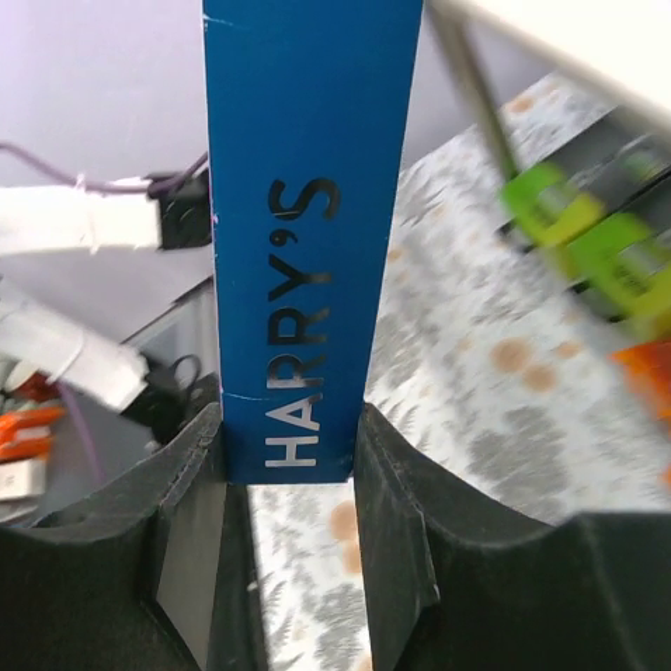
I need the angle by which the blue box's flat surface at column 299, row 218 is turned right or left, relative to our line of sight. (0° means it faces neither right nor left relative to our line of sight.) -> 2 degrees right
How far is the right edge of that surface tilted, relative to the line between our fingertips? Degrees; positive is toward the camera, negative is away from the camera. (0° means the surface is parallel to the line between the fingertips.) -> -2
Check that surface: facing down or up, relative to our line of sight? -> down
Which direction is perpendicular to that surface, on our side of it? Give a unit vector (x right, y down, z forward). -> x=0.09, y=0.58, z=-0.81
